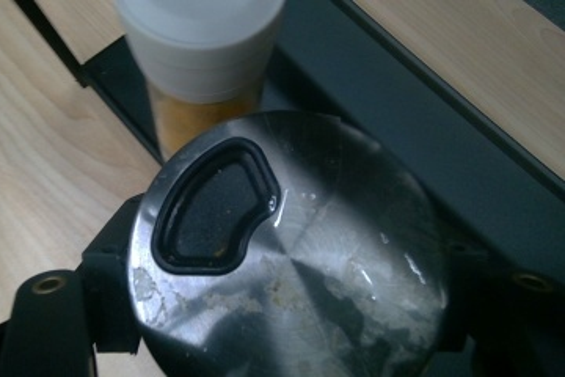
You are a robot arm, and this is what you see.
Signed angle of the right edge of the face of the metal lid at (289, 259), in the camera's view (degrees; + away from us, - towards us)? 5
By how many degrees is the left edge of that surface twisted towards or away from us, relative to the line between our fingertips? away by 4 deg
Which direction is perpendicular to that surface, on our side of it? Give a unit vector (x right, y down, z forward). [0.08, -0.22, -0.97]
